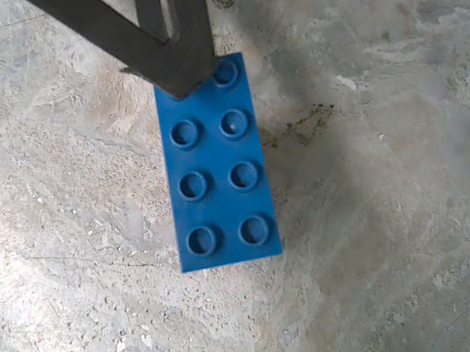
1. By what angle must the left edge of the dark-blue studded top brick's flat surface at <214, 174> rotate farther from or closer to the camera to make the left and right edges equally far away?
turn it 3° farther from the camera
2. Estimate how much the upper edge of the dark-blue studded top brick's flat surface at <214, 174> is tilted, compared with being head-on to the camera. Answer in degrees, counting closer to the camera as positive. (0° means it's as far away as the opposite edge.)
-5
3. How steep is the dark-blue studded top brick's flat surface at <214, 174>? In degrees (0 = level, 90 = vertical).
6°
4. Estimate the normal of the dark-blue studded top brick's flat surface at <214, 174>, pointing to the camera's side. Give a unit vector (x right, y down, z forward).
(0.10, -0.09, -0.99)
